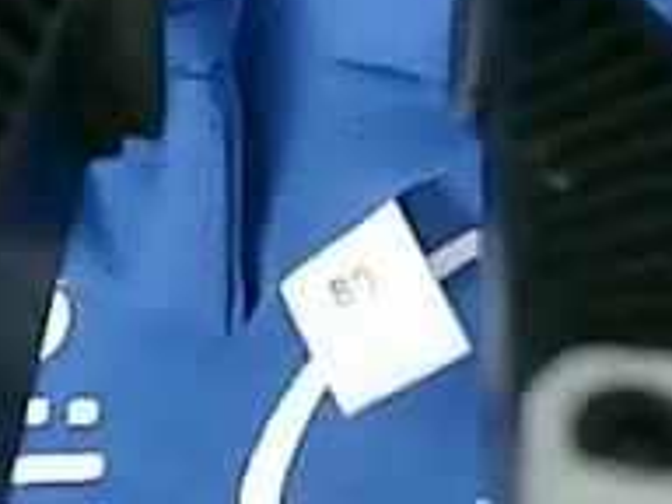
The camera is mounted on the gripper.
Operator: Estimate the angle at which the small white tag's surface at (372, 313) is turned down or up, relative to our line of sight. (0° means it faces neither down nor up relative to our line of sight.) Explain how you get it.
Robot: Normal (right, down, forward): [0.02, 0.57, -0.82]
Result: down by 37°
